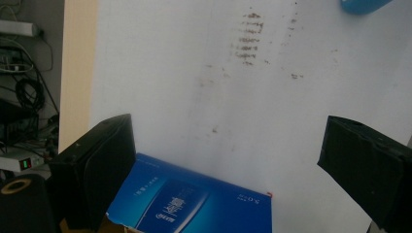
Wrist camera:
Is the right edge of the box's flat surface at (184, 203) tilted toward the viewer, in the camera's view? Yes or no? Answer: no
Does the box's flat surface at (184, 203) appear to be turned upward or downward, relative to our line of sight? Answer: upward
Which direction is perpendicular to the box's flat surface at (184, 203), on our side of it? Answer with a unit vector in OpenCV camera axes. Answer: [0.21, -0.95, -0.22]
